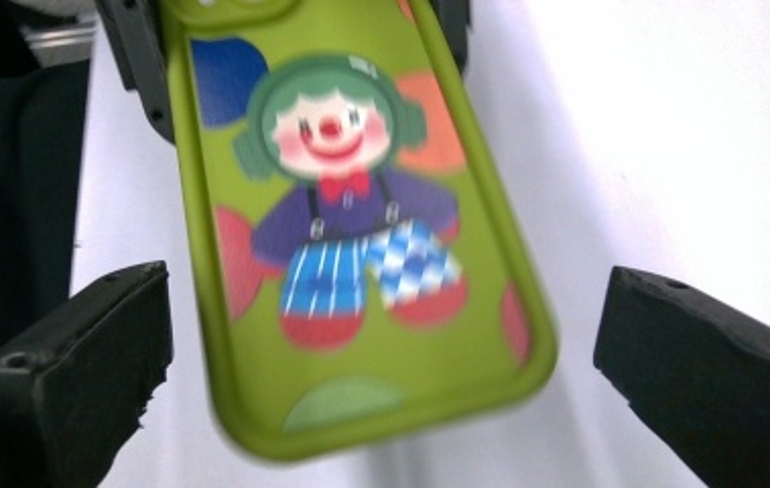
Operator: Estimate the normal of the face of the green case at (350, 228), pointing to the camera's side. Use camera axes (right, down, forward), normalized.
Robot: [0.08, -0.29, -0.95]
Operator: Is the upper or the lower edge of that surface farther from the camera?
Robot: upper
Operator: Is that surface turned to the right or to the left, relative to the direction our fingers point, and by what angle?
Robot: 2 deg left
